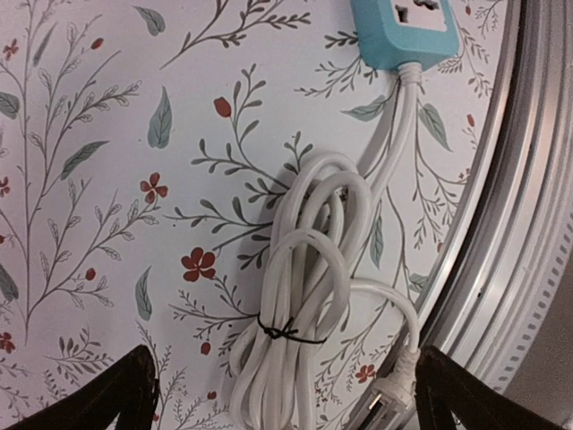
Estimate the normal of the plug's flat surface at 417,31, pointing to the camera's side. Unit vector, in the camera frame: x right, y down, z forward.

(0.13, 0.13, -0.98)

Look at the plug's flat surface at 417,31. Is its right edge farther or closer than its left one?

Farther.

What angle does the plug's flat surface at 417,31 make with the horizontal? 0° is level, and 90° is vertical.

2 degrees.

